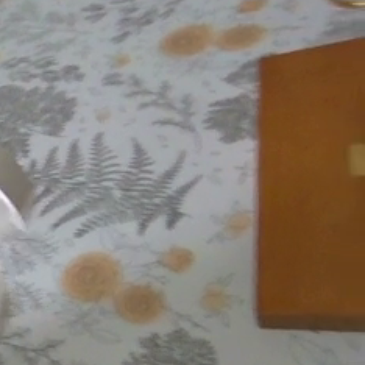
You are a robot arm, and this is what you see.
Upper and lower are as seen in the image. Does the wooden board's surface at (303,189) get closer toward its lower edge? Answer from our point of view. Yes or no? yes
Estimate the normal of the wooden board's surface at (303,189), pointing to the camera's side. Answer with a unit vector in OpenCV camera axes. (-0.20, -0.63, -0.75)
